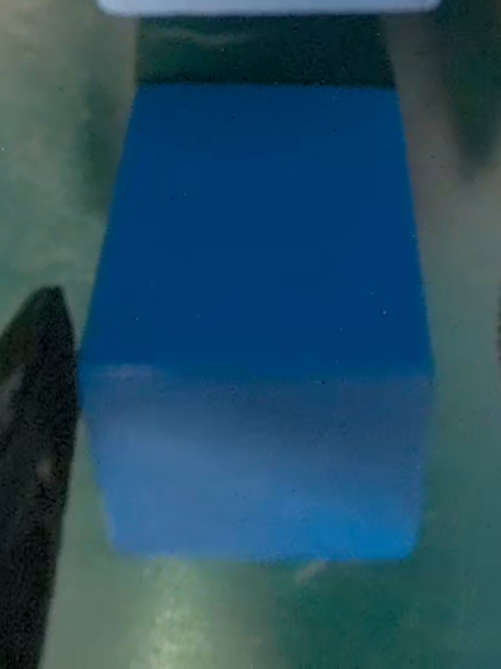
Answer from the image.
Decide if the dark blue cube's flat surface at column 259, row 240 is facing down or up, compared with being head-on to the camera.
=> up
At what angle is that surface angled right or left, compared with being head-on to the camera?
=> 1° left
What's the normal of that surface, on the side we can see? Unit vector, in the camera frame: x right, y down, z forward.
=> [-0.02, -0.42, -0.91]
